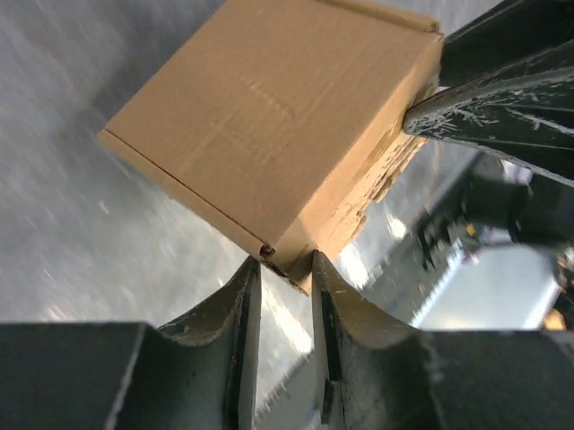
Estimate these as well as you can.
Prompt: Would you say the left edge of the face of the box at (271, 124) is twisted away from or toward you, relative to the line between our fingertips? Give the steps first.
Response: Normal (right, down, forward): (-0.21, -0.37, -0.91)
Line between the fingertips: (1.00, -0.01, -0.01)
Result: away from me

